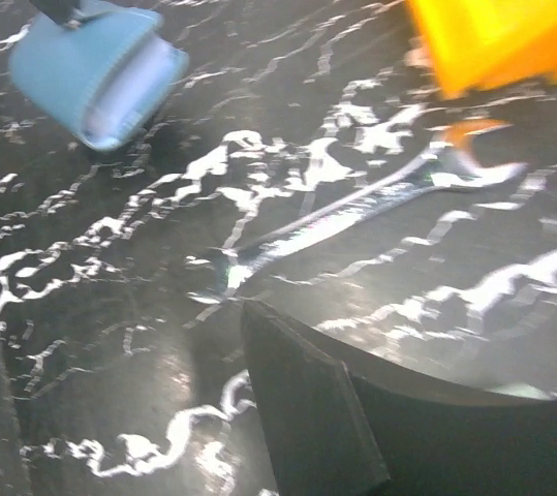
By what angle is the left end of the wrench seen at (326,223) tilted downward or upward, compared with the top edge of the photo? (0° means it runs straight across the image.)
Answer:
downward by 26 degrees
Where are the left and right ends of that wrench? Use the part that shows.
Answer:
(185,290) and (513,133)
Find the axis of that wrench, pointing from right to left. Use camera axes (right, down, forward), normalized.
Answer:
[-0.89, 0.45, -0.06]
